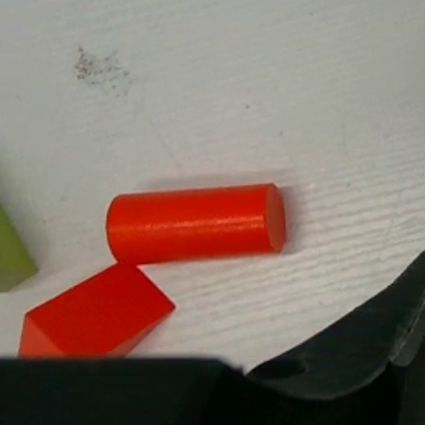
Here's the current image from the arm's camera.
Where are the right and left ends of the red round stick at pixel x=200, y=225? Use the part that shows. x=284, y=218 and x=107, y=232
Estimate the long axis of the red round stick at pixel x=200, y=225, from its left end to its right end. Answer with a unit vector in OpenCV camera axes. [0.94, -0.07, -0.34]
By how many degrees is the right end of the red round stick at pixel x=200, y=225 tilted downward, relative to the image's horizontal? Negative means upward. -4
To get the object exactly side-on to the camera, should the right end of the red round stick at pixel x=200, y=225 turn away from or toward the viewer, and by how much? Turn it 21 deg away from the viewer
